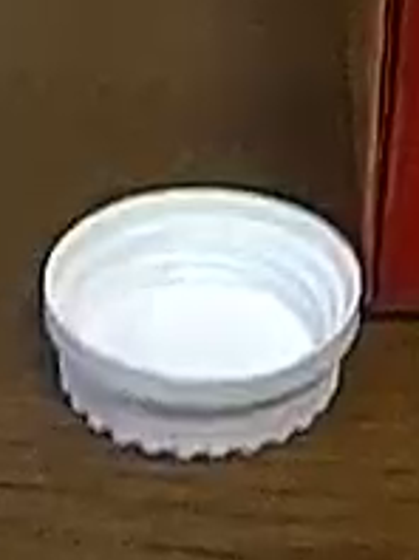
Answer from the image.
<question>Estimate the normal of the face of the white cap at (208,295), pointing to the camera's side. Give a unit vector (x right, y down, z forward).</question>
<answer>[0.00, -0.78, -0.62]</answer>
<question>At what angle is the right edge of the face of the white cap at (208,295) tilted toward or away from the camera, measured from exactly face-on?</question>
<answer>0 degrees</answer>
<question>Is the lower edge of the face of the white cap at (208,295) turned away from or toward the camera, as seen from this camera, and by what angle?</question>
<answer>toward by 51 degrees</answer>
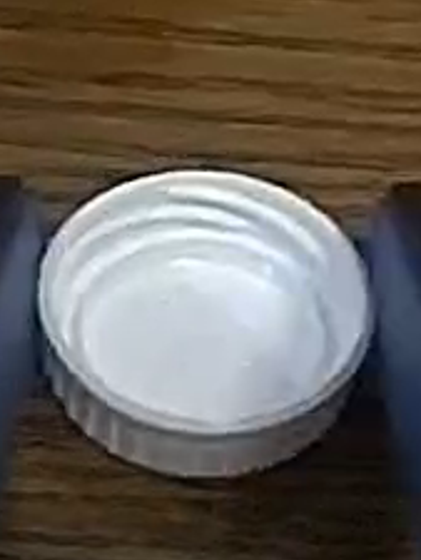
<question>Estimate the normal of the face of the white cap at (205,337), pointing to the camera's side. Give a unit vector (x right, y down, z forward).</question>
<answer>[-0.02, -0.34, -0.94]</answer>
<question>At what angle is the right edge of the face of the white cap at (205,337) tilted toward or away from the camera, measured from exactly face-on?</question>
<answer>toward by 1 degree</answer>
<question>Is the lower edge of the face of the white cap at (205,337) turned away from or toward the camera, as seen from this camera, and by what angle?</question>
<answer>toward by 18 degrees</answer>
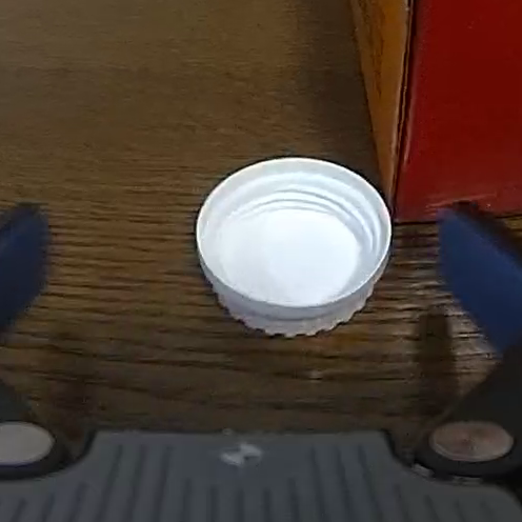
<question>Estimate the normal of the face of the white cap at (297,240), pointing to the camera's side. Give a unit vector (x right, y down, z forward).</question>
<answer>[-0.08, -0.59, -0.81]</answer>
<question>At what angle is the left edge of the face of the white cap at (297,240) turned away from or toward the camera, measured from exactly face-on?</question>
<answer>away by 3 degrees</answer>
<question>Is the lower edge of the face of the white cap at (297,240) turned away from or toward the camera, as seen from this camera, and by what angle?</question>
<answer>toward by 37 degrees</answer>
